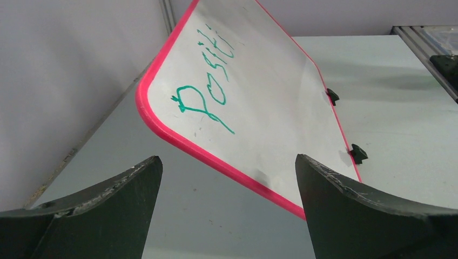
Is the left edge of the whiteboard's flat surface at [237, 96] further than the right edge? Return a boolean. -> false
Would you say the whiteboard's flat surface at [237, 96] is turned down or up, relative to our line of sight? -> up
